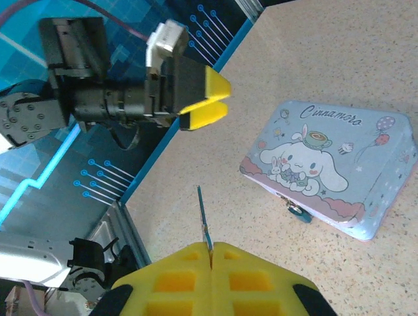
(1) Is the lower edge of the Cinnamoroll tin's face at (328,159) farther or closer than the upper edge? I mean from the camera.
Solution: closer
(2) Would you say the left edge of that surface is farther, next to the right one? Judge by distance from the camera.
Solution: yes
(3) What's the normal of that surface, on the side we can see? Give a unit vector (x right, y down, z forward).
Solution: x=-0.67, y=-0.47, z=-0.58
